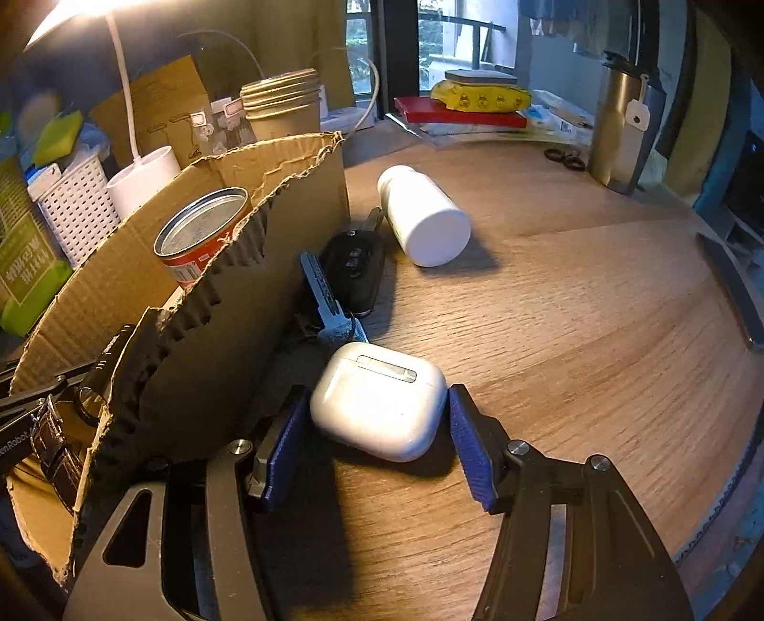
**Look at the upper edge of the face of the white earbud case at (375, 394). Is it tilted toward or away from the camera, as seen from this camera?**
Away

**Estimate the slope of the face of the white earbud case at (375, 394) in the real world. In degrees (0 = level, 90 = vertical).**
1°

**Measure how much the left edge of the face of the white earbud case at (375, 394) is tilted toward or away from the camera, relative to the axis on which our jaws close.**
4° away

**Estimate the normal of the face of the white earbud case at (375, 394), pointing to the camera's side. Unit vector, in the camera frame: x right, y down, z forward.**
x=-0.05, y=-0.63, z=-0.78

